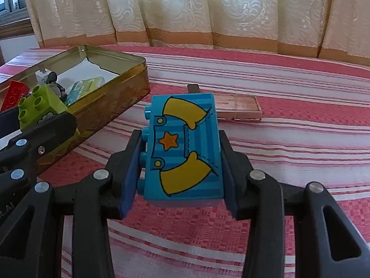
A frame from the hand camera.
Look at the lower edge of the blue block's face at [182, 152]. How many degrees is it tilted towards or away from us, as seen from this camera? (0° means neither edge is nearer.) Towards by 22°
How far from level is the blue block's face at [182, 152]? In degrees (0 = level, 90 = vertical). 19°
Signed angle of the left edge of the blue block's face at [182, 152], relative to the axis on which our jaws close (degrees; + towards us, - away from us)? -5
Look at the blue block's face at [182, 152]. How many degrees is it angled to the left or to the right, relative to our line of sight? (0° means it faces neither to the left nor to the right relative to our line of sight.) Left by 4°
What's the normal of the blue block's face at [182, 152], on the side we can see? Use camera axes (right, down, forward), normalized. [-0.05, -0.43, -0.90]
